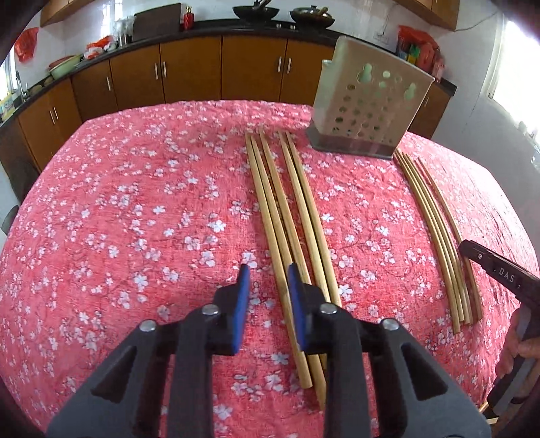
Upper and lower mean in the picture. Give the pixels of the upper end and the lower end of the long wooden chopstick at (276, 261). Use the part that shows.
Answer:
(247, 132) and (305, 388)
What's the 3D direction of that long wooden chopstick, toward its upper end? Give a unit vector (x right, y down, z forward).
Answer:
[-0.19, -0.80, 0.57]
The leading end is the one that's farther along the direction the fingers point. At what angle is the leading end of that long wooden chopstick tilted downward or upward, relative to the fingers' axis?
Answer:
39° upward
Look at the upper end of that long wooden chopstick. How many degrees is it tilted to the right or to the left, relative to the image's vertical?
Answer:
13° to the left
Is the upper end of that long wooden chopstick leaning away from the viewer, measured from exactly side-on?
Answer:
yes
